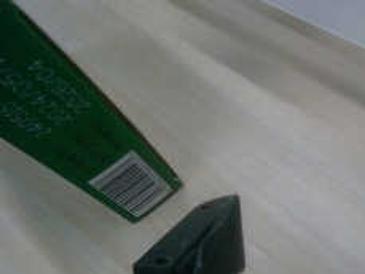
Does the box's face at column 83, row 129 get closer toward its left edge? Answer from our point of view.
yes
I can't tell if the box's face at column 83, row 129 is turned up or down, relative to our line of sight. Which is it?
down
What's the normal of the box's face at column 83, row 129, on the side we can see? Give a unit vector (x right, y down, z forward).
[0.47, 0.49, -0.73]
